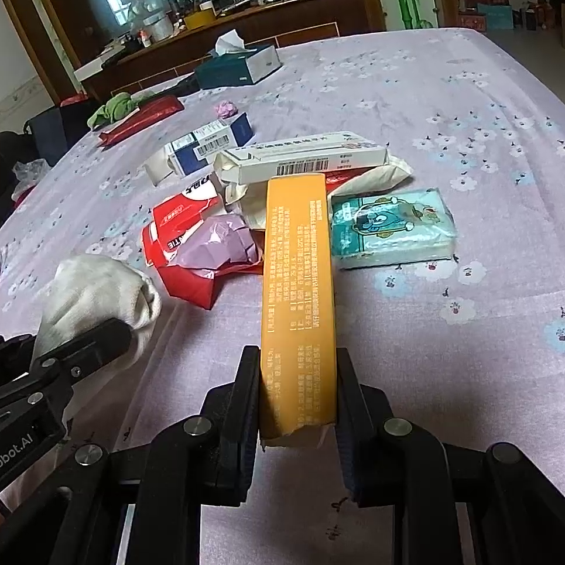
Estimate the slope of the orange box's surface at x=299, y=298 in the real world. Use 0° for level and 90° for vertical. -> 15 deg
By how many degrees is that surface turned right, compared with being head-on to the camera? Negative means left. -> -8
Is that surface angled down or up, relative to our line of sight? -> up
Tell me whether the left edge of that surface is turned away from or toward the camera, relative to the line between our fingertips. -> away from the camera
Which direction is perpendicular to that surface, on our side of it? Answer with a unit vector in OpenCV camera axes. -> (-0.17, -0.46, -0.87)
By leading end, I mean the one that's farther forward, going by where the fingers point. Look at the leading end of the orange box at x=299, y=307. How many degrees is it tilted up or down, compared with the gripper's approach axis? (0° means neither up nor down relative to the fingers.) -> up by 45 deg
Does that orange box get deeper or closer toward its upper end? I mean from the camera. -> deeper
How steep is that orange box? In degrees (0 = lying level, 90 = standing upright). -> 13 deg
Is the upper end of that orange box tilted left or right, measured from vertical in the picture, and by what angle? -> 0 deg
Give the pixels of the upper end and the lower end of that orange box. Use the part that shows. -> x=298, y=173 and x=299, y=441
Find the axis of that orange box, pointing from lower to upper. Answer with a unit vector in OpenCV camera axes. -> (0.02, -0.89, 0.46)
